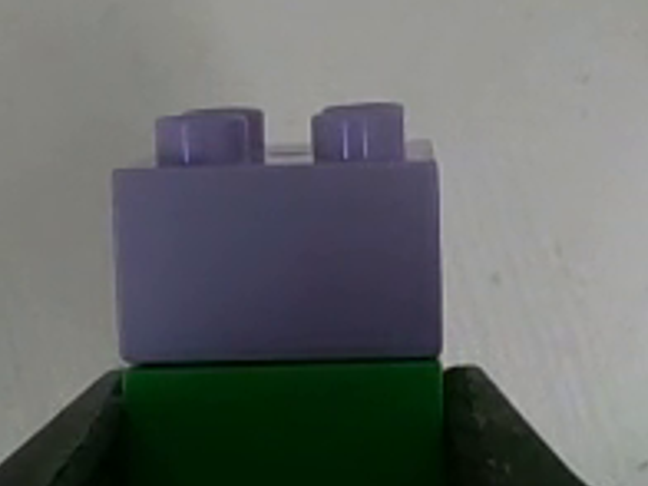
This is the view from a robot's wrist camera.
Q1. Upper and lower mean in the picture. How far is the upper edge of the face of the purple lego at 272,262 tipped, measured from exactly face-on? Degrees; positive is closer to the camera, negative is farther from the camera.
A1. 7

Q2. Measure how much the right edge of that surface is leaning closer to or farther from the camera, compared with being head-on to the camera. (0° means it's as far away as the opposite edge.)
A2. 5° closer to the camera.

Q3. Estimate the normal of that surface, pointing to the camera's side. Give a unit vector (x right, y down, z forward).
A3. (-0.05, 0.11, -0.99)

